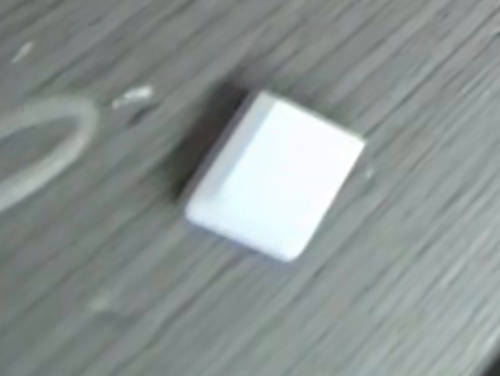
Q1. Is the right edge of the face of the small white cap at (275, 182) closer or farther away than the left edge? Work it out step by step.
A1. Normal (right, down, forward): [0.28, 0.19, -0.94]
Result: Farther away.

